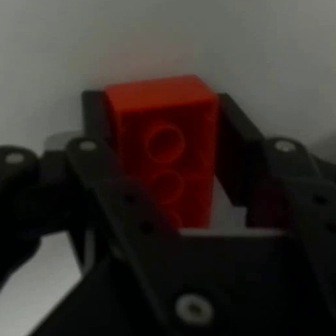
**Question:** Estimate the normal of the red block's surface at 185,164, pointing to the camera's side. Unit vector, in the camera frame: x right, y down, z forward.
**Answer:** (0.29, 0.47, -0.83)

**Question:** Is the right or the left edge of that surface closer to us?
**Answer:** left

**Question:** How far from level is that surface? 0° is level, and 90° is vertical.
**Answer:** 4 deg

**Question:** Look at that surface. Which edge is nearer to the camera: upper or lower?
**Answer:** upper

